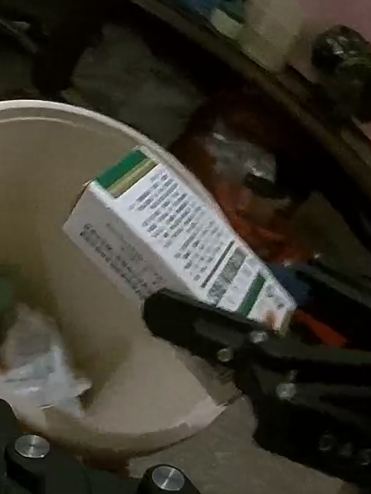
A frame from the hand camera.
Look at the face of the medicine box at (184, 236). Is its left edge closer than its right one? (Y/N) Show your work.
Normal (right, down, forward): (0.54, -0.55, -0.63)
Result: Y
